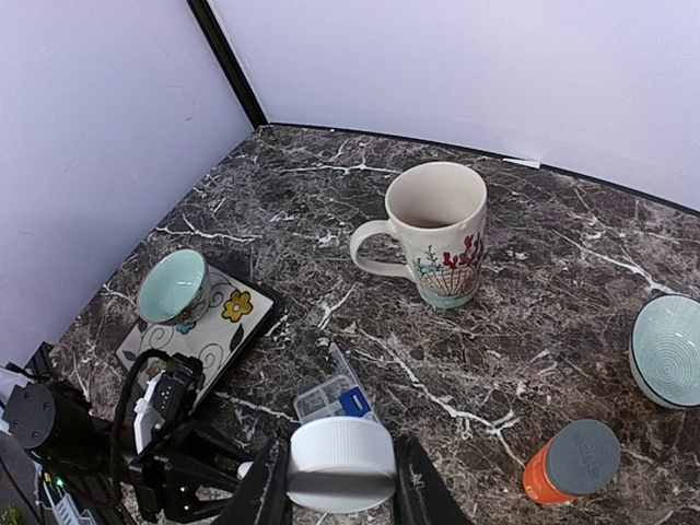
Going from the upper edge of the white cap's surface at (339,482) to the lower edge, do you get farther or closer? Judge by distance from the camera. farther
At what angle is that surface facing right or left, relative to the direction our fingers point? 3 degrees right
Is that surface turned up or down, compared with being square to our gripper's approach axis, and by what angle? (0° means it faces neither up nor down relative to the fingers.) 0 degrees
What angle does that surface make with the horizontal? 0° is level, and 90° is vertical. 67 degrees
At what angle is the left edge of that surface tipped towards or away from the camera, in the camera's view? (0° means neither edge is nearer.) 5 degrees towards
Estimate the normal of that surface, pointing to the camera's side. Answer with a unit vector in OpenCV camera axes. x=0.07, y=0.43, z=-0.90
